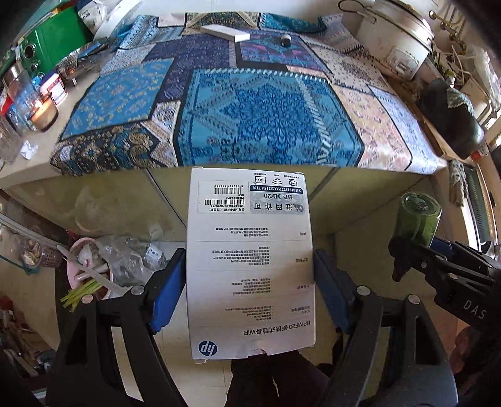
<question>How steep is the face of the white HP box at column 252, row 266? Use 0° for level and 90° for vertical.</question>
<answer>6°</answer>
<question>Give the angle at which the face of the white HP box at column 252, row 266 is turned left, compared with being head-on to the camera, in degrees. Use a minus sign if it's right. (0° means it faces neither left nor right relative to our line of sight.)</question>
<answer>-11</answer>
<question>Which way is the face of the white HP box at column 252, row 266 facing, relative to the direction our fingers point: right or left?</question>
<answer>right</answer>
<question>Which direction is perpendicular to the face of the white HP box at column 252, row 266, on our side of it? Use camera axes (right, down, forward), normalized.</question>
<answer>[0.18, -0.31, -0.93]</answer>
